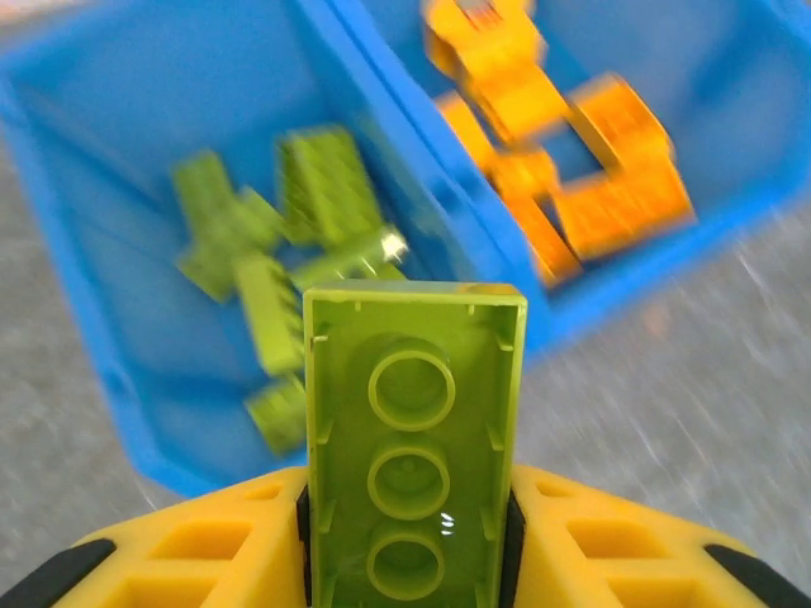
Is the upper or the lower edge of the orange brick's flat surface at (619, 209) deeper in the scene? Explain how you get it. Normal (right, down, forward): x=-0.07, y=-0.17, z=-0.98
Result: Upper.
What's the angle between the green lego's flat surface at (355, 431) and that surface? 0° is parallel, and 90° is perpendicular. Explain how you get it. Normal (right, down, forward): x=-0.02, y=0.13, z=-0.99
Other normal: x=-0.07, y=-0.17, z=-0.98
Result: 18°.
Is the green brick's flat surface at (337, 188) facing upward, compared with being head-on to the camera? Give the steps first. Normal (right, down, forward): x=0.15, y=-0.20, z=-0.97
Result: Yes.
